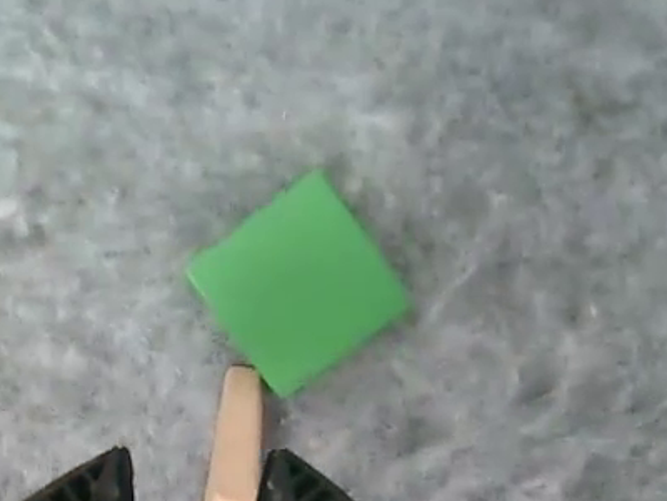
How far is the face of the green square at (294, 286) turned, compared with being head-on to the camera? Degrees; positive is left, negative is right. -8
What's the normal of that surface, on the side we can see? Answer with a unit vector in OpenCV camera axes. [0.19, -0.03, -0.98]
